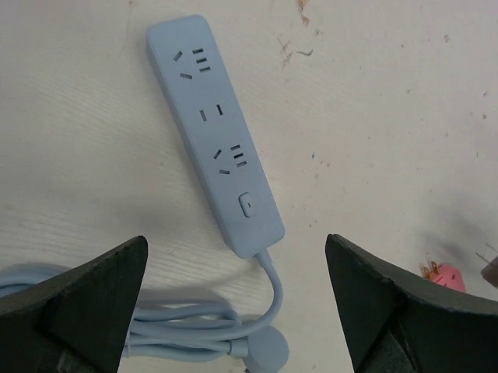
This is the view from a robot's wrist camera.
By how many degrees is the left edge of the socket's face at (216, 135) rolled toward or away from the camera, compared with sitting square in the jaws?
22° toward
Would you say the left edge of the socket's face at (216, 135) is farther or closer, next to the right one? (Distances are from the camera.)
Closer
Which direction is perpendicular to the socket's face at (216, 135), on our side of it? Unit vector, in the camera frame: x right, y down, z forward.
x=0.37, y=0.04, z=-0.93
